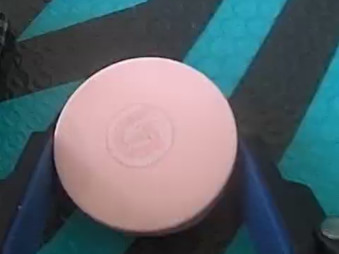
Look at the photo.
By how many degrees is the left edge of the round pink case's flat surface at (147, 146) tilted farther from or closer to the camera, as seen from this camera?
Farther from the camera by 6°.
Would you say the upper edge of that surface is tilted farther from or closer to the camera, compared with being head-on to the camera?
Farther from the camera.
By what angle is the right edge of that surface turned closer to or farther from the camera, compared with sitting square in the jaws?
Closer to the camera by 7°.
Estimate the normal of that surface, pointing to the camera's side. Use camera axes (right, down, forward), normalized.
[-0.06, -0.27, -0.96]
